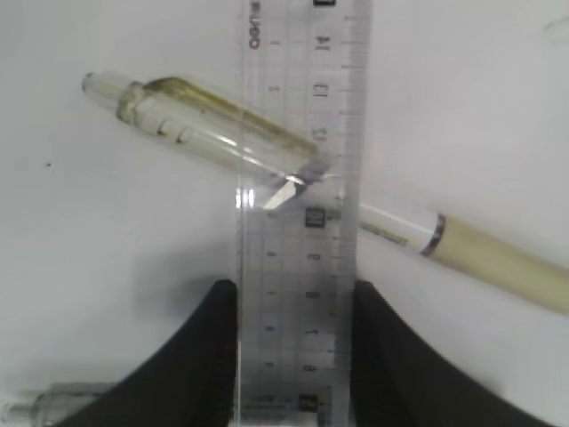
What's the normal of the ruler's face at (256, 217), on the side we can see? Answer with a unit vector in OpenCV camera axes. x=-0.14, y=0.20, z=-0.97
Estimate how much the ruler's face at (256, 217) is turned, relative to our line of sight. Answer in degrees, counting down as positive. 12
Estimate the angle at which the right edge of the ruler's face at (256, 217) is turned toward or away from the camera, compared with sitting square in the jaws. Toward the camera by 8 deg.
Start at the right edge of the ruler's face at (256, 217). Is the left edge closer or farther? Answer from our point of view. Farther.
